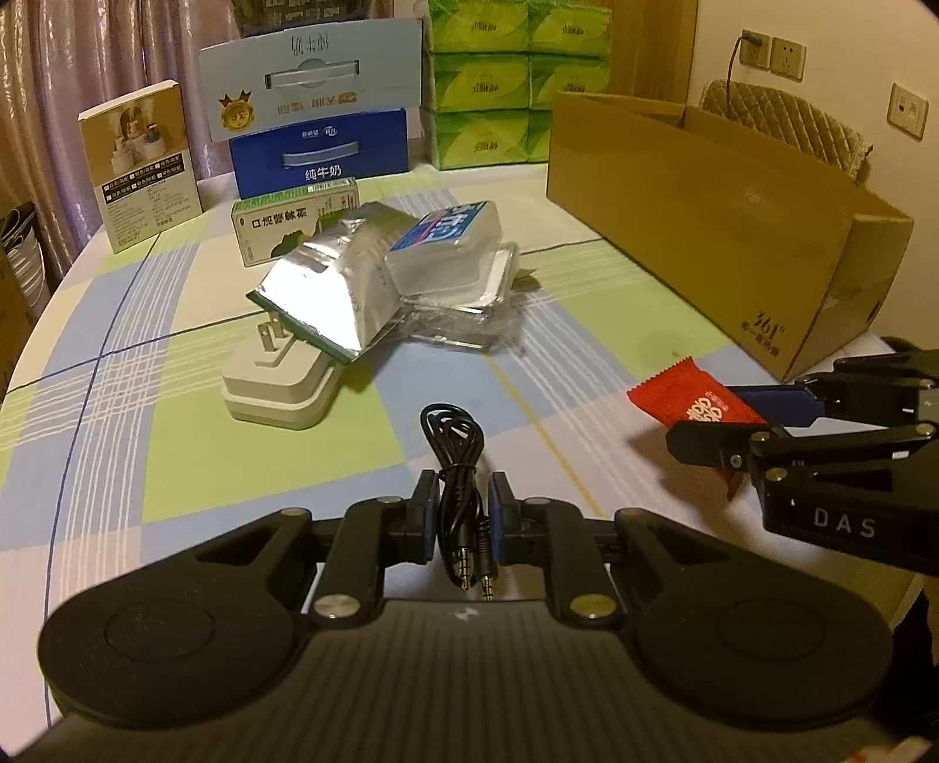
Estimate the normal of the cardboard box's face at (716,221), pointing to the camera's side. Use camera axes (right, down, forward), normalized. [-0.92, 0.29, -0.27]
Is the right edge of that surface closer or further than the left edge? closer
